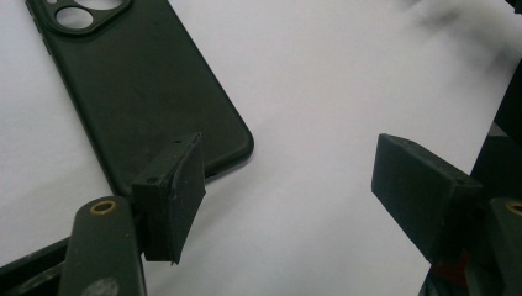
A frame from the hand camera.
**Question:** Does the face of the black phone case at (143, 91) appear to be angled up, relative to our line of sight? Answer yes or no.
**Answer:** yes

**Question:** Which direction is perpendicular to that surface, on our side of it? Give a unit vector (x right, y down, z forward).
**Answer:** [0.31, -0.41, -0.86]

